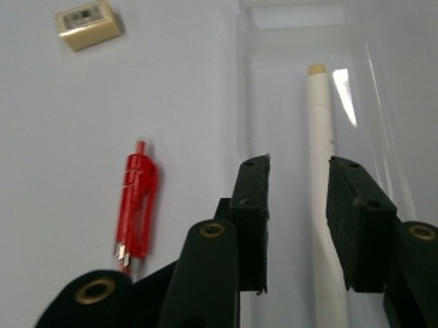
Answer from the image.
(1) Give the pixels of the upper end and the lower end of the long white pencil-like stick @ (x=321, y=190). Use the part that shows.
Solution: (x=315, y=64) and (x=327, y=327)
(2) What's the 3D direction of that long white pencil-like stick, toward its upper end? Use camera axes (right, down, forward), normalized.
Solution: (0.08, -0.94, 0.34)
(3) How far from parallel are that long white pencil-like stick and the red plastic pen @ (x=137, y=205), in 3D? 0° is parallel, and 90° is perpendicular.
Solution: 2 deg
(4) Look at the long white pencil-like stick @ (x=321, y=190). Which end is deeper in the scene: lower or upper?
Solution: The upper end
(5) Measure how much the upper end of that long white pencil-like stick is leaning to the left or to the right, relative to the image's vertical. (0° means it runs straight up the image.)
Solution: To the left by 3 deg
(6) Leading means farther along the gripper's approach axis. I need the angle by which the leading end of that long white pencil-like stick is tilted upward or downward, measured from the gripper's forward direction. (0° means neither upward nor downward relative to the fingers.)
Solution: Upward by 50 deg
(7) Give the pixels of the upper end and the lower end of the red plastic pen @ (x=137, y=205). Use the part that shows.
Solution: (x=146, y=141) and (x=128, y=274)
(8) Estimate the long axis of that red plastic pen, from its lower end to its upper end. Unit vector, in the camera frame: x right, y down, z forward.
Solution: (0.04, -0.94, 0.33)
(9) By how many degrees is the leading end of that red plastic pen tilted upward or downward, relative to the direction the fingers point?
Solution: Upward by 52 deg
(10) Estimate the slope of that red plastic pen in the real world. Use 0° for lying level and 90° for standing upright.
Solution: 2 deg
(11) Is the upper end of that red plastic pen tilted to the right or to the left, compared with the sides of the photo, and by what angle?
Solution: To the right by 8 deg
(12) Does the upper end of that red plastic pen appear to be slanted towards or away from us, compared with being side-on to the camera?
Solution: Away from us
